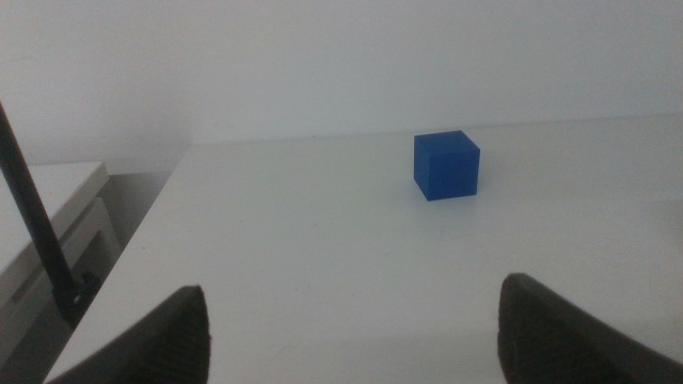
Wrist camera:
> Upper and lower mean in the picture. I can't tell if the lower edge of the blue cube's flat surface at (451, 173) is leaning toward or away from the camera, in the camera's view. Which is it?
Away from the camera
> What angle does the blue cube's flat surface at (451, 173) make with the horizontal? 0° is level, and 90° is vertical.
90°
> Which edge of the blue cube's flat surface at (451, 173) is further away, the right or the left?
The right edge
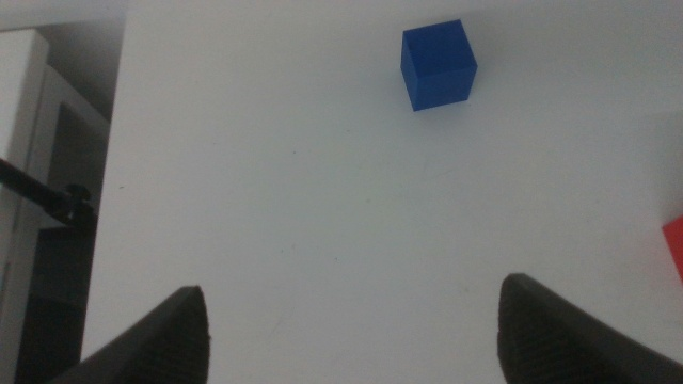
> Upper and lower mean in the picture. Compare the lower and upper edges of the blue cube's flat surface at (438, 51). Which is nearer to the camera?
The lower edge
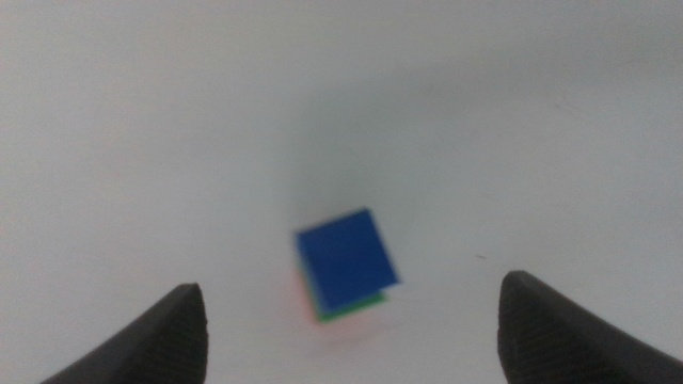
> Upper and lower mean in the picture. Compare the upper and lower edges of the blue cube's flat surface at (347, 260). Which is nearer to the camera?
The lower edge
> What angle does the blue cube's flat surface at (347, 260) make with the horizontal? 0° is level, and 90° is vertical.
3°
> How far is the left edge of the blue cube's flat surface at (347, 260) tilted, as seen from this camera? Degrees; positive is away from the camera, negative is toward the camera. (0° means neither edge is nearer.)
-6
